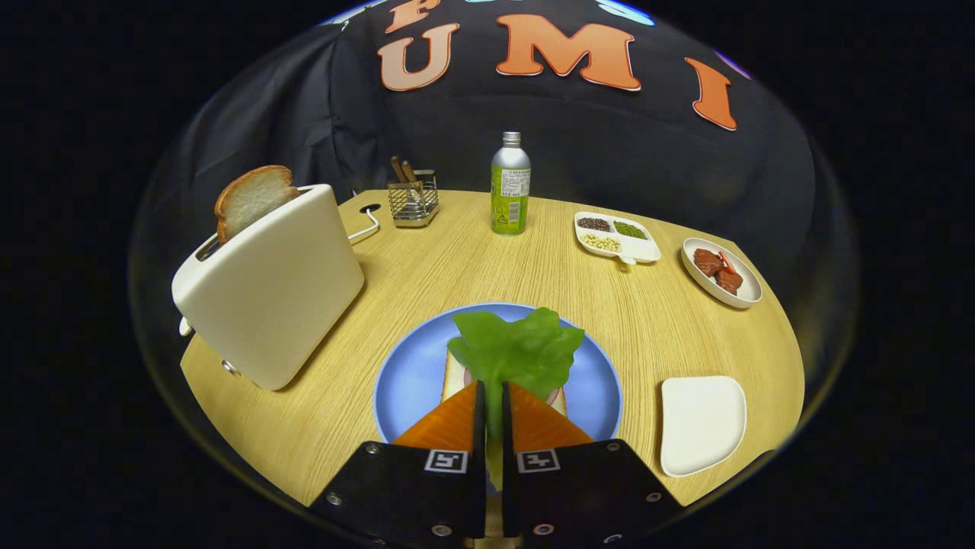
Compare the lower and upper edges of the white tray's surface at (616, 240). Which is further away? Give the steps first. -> Normal (right, down, forward): [-0.04, -0.77, -0.64]
Result: upper
